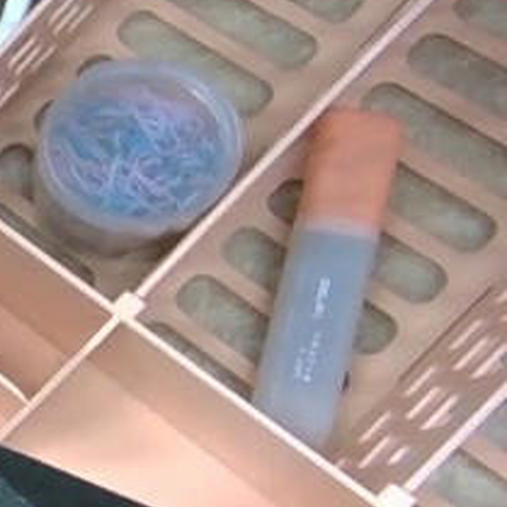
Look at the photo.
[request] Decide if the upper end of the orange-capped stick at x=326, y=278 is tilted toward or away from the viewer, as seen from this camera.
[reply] Away.
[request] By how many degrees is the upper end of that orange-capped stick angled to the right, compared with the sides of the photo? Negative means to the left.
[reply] 14
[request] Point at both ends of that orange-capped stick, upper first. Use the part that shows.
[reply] x=367, y=110 and x=286, y=440
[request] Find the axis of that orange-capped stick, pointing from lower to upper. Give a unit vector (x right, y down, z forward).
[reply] [0.19, -0.95, 0.26]
